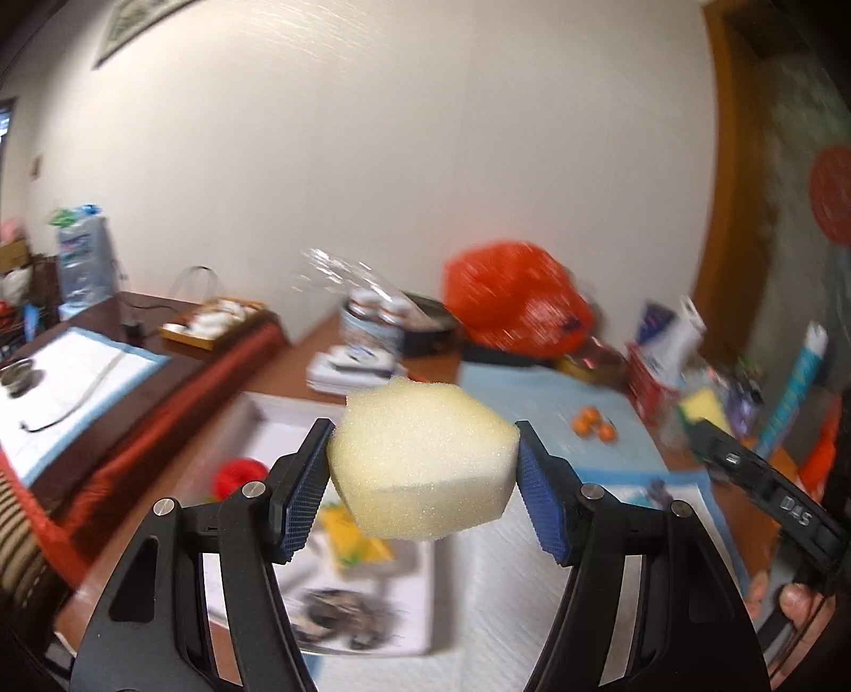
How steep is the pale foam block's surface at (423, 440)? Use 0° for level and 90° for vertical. 8°
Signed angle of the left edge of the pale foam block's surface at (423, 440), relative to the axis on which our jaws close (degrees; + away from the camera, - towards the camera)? -1
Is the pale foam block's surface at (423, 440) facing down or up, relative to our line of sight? up
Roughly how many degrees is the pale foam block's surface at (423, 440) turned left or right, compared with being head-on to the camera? 3° right
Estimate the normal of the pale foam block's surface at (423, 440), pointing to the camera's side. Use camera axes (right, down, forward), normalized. [0.04, -0.87, -0.49]
